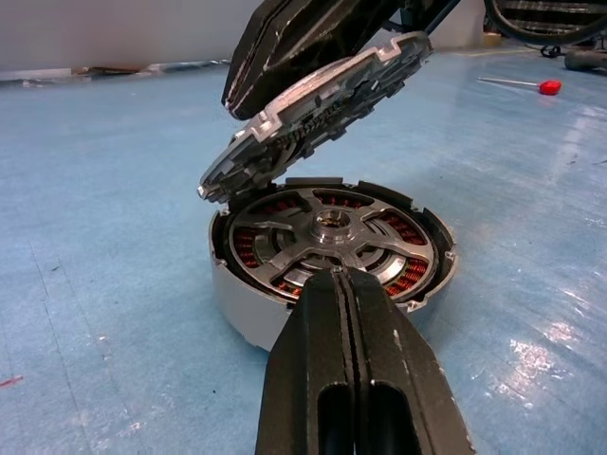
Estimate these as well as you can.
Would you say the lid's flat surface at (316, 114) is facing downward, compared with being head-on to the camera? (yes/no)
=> yes
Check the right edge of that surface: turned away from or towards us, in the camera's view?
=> away from us
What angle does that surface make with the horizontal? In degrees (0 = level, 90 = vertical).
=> 51°
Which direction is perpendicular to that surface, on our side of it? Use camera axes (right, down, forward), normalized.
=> (0.53, 0.84, -0.07)
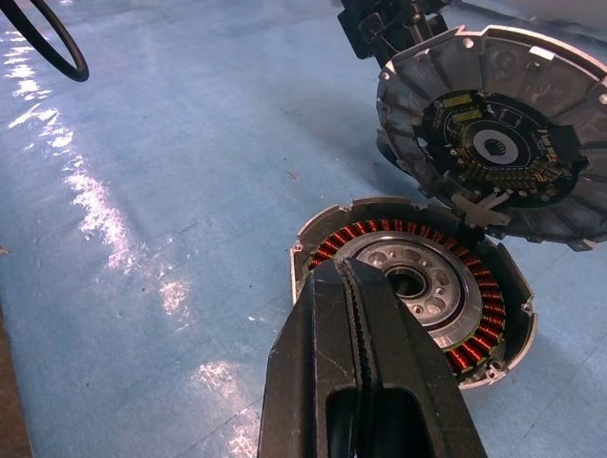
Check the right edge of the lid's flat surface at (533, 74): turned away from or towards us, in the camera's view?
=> towards us
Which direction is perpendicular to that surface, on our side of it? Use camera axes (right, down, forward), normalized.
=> (-0.61, 0.78, -0.15)
